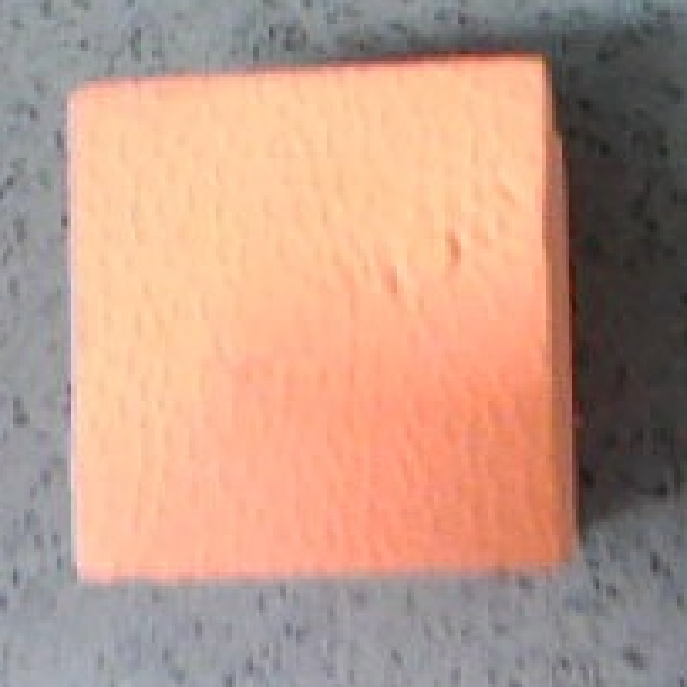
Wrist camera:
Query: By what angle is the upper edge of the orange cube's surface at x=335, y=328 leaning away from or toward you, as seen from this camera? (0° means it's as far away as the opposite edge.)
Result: 5° away
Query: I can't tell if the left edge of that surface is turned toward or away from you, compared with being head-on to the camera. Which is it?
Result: Away
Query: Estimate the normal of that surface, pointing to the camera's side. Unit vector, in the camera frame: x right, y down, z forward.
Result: (-0.15, -0.07, -0.99)
